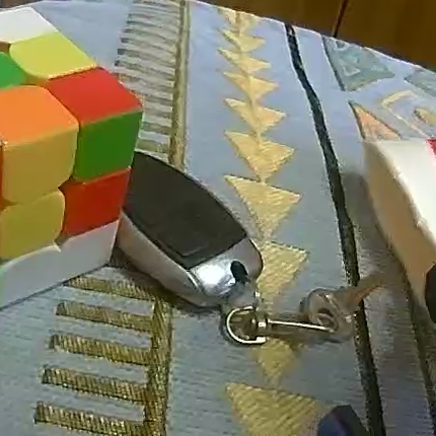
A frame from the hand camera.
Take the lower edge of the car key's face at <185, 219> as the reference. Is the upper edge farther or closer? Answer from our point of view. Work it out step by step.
Normal (right, down, forward): (0.24, -0.70, -0.67)
Result: Farther.
